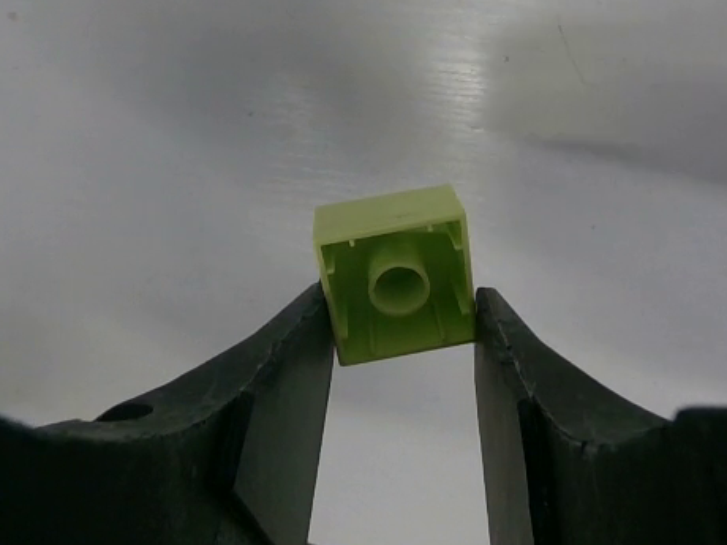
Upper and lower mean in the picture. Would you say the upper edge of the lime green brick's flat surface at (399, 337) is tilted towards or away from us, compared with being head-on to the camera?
towards us

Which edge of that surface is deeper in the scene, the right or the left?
the right edge

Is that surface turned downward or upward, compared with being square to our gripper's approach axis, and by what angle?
upward by 34 deg

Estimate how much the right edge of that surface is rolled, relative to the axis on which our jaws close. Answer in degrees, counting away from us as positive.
13

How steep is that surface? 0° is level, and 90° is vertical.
34 deg

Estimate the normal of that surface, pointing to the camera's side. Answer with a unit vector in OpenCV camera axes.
(0.12, 0.35, -0.93)

